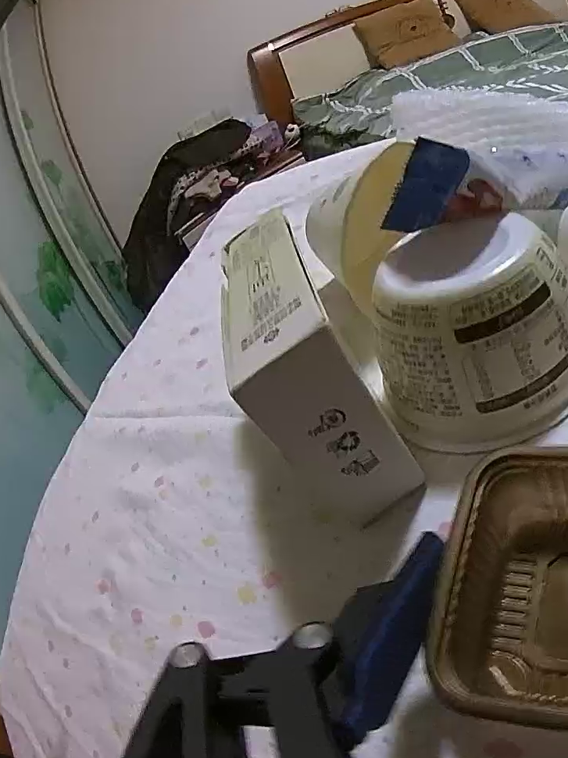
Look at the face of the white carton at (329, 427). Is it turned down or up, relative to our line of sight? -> Down
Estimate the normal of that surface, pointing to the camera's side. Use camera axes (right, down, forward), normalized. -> x=0.14, y=0.54, z=-0.83
